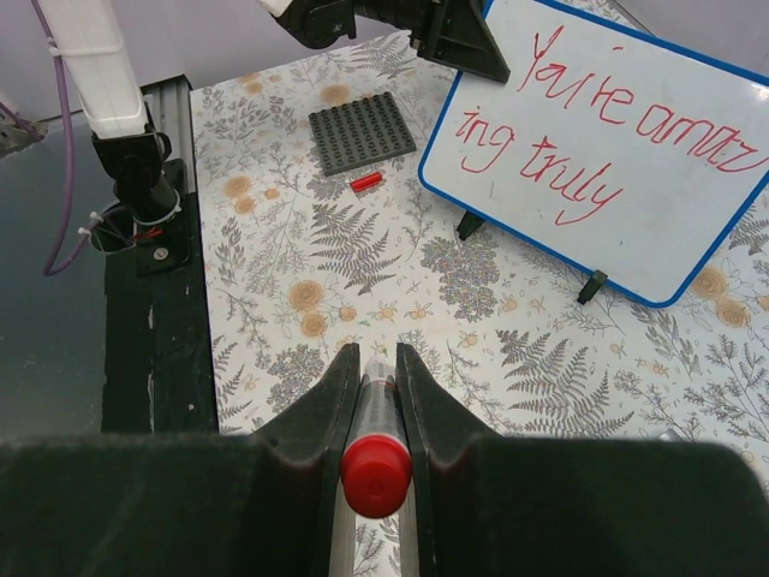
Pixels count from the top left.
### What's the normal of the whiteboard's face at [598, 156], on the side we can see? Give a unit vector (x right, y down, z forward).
x=-0.50, y=0.28, z=-0.82

